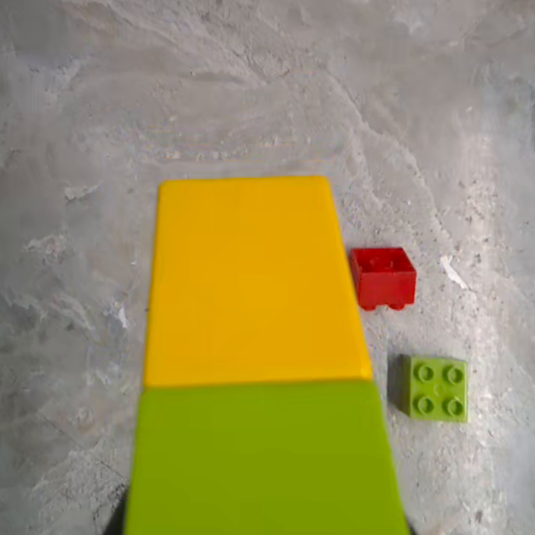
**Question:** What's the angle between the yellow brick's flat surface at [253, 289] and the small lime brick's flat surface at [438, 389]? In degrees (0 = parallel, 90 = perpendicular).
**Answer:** 37°

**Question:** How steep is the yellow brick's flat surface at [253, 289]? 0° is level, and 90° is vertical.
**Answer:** 36°

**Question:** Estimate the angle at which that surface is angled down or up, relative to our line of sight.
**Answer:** 37° up

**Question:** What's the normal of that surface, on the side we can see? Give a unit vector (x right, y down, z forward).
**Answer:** x=0.00, y=-0.63, z=-0.78

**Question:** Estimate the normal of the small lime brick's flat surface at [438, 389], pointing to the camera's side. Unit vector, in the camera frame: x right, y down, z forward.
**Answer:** x=-0.05, y=-0.04, z=-1.00

